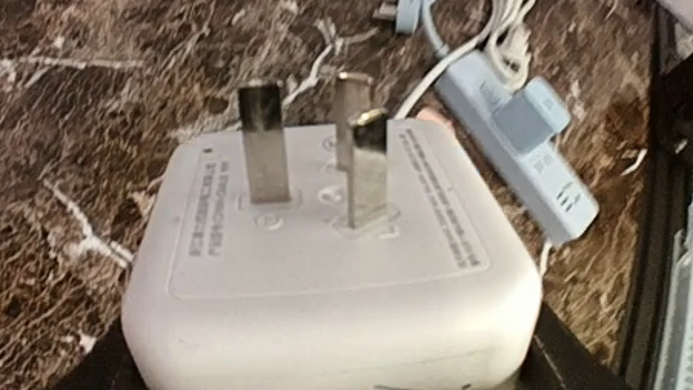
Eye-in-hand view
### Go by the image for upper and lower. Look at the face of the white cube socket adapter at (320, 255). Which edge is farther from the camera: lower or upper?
The upper edge.

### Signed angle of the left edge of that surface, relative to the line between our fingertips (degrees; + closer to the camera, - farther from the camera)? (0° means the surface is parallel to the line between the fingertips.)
1

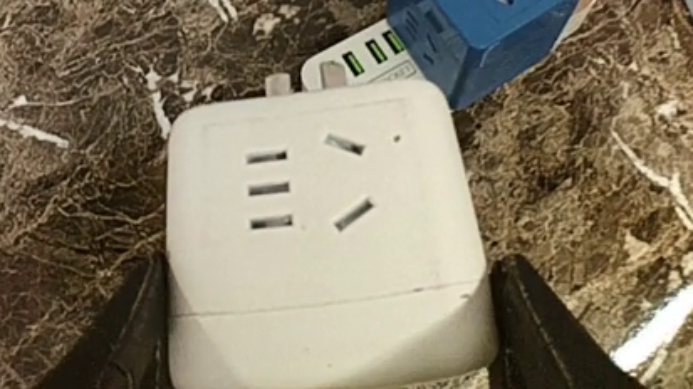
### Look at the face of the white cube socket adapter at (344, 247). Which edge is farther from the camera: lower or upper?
The upper edge.

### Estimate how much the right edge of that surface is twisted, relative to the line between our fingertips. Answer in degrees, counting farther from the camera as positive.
-3

